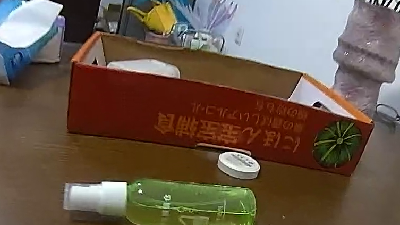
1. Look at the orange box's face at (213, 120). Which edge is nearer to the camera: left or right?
Left
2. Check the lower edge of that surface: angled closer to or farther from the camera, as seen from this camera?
Farther
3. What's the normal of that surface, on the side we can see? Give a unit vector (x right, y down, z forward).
x=0.13, y=0.36, z=-0.92
